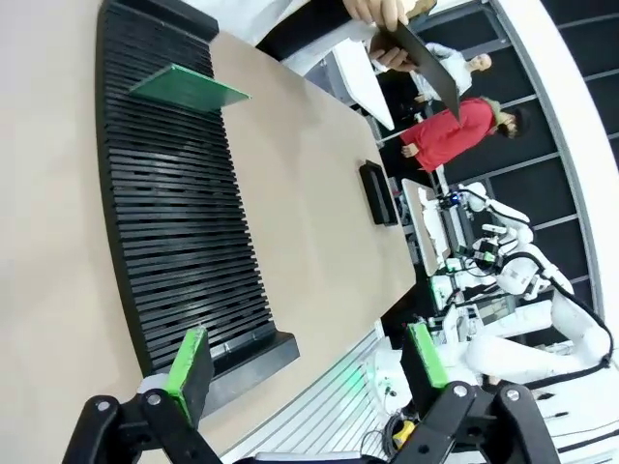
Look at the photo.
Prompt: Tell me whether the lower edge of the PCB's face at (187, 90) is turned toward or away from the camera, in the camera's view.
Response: away

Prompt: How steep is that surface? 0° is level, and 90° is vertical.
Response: 78°

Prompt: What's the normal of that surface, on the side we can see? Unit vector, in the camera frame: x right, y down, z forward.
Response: [0.09, 1.00, 0.04]

